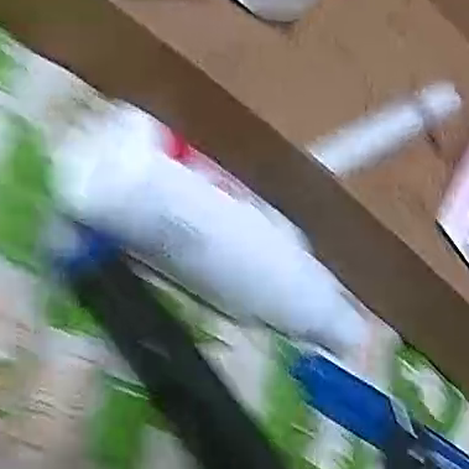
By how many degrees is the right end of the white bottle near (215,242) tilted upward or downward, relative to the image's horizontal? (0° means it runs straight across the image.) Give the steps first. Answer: Ends: right (362,342); left (63,148)
Result: Downward by 33°
